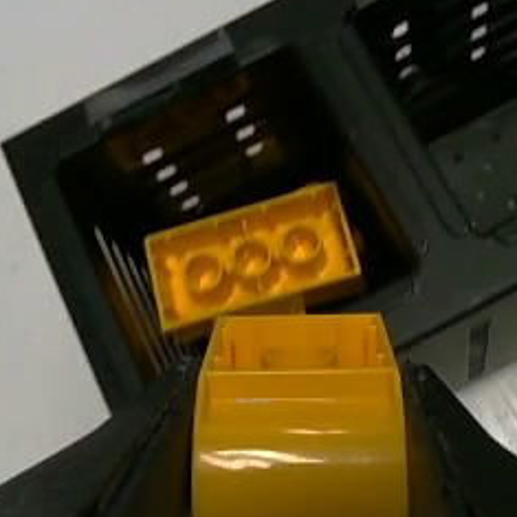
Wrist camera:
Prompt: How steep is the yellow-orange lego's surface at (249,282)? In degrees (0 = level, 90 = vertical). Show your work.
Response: Normal (right, down, forward): (-0.11, -0.37, -0.92)
Up: (-0.22, -0.30, -0.93)
Result: 7 degrees

